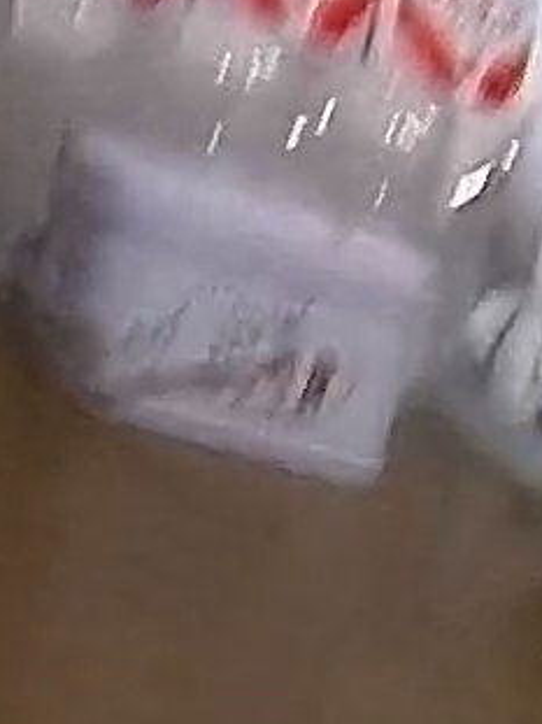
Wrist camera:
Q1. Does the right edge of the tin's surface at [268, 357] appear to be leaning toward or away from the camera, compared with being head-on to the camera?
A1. Away

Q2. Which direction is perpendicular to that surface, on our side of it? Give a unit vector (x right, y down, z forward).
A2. (0.41, 0.23, -0.88)

